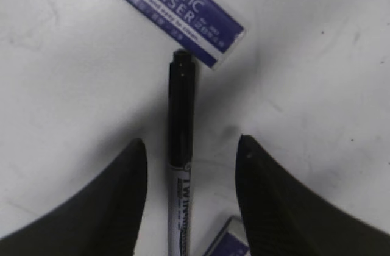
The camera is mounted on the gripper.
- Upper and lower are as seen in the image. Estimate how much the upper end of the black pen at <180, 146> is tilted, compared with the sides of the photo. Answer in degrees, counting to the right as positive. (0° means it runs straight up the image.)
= 1
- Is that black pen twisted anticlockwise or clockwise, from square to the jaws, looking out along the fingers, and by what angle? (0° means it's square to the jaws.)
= 1° clockwise
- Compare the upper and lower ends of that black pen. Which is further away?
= the lower end
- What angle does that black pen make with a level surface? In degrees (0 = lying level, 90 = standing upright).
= 1°
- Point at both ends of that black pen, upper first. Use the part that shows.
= <181, 50> and <178, 255>
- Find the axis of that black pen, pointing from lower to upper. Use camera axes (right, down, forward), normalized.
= (0.03, -0.89, -0.46)
